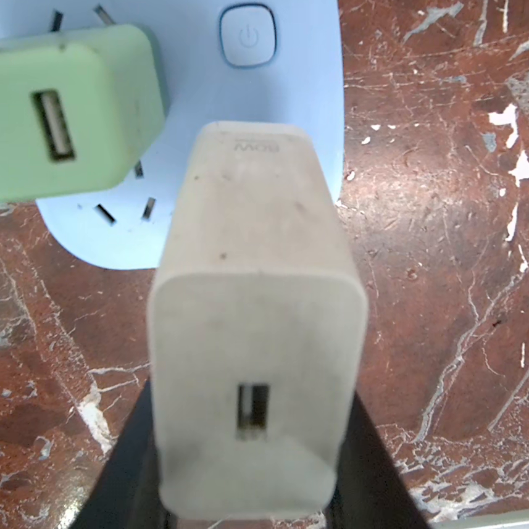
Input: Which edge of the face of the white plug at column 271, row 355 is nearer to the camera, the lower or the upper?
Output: the upper edge
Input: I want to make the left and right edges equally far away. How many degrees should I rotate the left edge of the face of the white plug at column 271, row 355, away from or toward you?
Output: turn it away from me by 3°
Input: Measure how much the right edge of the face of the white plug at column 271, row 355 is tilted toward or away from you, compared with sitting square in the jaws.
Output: 0°
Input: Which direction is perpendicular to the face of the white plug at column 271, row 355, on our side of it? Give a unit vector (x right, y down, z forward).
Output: (0.02, 0.56, -0.83)
